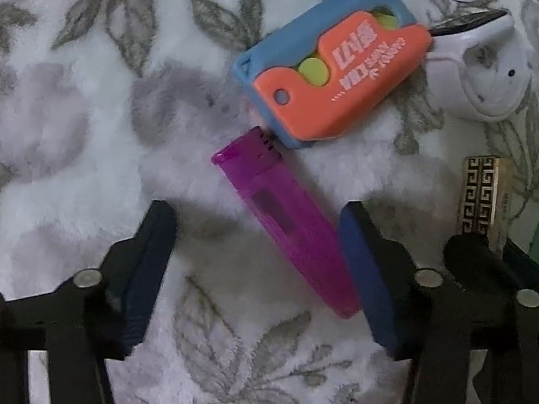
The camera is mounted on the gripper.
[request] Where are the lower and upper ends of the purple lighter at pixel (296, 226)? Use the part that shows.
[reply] (356, 312) and (236, 139)
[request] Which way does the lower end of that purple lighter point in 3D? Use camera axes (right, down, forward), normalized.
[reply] x=0.55, y=0.81, z=0.19
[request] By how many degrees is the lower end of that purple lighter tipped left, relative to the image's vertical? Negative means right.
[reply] -35
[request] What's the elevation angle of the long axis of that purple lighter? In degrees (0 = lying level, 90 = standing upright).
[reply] 0°.
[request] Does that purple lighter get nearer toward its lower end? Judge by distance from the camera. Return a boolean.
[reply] False
